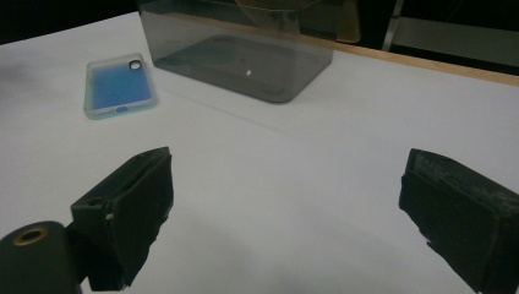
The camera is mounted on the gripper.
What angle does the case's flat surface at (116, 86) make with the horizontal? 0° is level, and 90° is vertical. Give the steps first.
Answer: Normal (right, down, forward): [-0.01, -0.77, -0.64]
Up: [0.00, -0.77, -0.64]
Result: 0°
